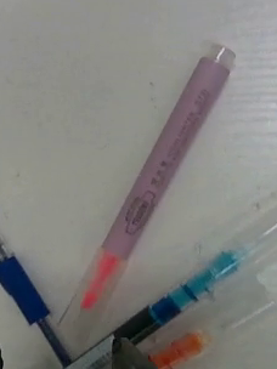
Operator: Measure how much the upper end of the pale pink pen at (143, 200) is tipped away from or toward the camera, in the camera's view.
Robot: 4 deg toward
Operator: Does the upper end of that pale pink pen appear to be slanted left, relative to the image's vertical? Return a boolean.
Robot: false
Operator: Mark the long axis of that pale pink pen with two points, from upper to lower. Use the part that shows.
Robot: (224, 47) and (71, 334)
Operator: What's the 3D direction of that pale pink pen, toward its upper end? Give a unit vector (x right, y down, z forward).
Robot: (0.46, -0.89, -0.03)
